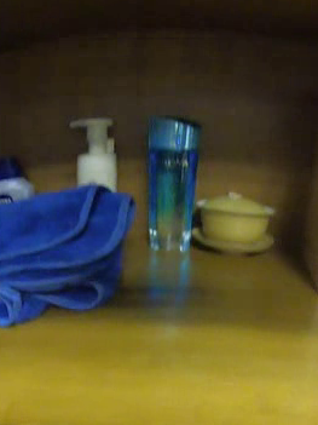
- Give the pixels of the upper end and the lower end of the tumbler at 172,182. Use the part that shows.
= 174,117 and 170,250
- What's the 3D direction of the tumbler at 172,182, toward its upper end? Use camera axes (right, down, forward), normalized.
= (0.01, -0.97, -0.24)
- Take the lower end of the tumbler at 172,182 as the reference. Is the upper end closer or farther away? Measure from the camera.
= closer
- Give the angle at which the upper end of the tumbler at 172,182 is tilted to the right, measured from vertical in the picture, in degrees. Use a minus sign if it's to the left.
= 2
